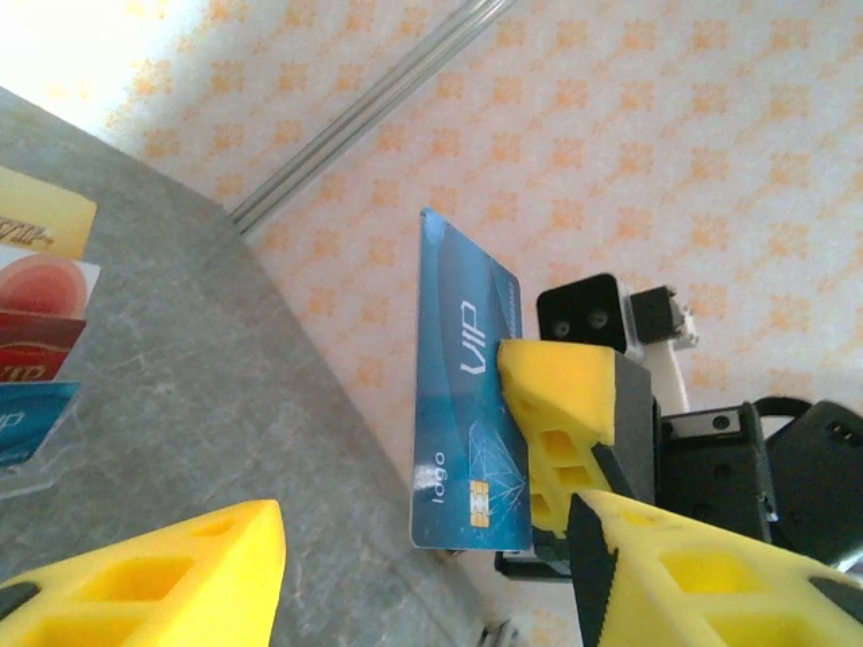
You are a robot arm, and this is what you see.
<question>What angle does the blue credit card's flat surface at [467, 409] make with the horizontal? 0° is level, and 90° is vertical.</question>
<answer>36°</answer>
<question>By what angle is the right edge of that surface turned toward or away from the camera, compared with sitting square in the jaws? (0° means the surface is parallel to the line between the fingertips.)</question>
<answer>away from the camera by 52°</answer>
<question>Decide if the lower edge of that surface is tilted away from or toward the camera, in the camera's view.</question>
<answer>toward the camera</answer>
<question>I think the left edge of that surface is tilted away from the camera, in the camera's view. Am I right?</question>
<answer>no</answer>
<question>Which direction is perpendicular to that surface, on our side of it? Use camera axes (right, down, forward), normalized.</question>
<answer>[0.77, -0.23, -0.59]</answer>
